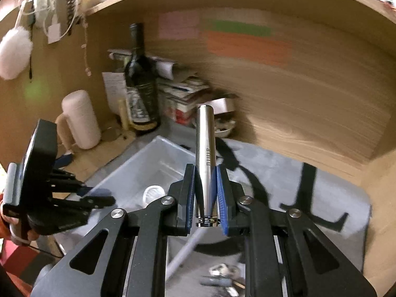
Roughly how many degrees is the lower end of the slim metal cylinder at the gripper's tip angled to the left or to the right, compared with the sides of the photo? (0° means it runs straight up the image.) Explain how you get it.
Ends: lower <207, 226>; upper <204, 105>
Result: 1 degree to the right.
